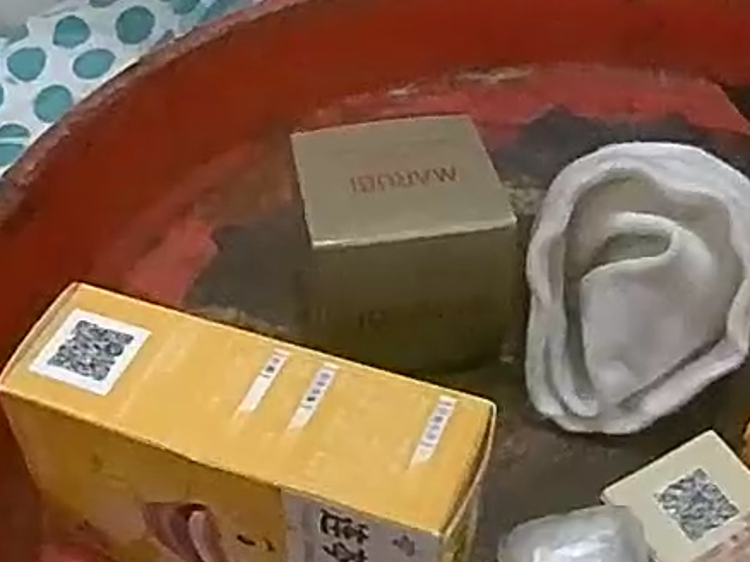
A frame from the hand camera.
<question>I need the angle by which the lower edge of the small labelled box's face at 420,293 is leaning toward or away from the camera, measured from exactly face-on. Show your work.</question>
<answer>Normal (right, down, forward): (0.15, 0.61, -0.78)
Result: 39° away</answer>
